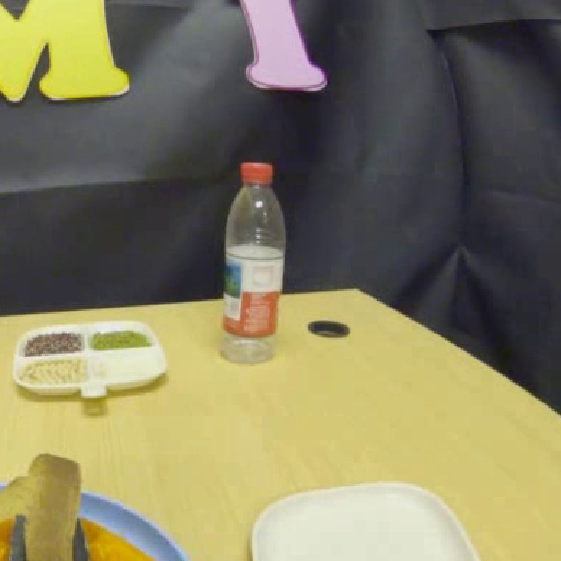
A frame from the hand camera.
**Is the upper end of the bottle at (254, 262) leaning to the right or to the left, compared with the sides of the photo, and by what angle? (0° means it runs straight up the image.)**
to the right by 4°

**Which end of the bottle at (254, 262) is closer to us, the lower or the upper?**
the upper end

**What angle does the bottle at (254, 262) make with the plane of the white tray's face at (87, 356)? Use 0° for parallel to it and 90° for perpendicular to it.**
84°

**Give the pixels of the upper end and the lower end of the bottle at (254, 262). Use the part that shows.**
(256, 162) and (243, 363)

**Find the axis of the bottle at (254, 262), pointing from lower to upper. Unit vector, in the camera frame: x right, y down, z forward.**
[0.10, -0.98, -0.18]

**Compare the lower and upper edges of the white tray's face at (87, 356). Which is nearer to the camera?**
the lower edge

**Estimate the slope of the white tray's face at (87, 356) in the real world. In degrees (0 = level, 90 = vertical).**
1°

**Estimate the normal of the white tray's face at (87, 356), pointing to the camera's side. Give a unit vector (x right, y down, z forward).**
[0.08, -0.95, -0.29]

